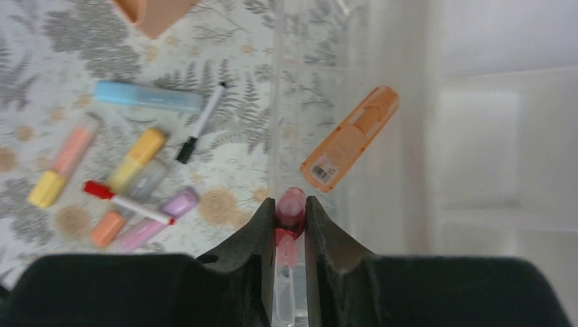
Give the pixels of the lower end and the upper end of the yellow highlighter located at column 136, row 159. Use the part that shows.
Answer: column 112, row 191 and column 159, row 130
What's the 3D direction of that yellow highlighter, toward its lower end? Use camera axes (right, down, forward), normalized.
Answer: [-0.64, 0.77, 0.07]
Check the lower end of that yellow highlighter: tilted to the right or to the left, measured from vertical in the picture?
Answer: To the left
